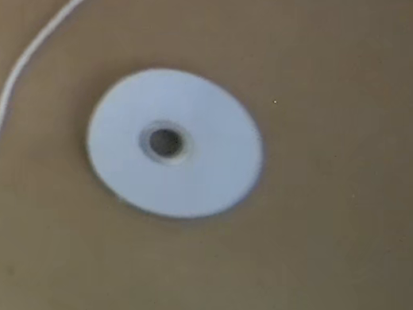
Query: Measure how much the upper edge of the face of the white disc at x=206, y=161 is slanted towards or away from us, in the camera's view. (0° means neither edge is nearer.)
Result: towards by 4°
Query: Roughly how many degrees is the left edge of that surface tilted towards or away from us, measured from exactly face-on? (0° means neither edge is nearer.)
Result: towards by 14°
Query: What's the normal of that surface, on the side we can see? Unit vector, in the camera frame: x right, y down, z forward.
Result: x=0.24, y=0.06, z=-0.97
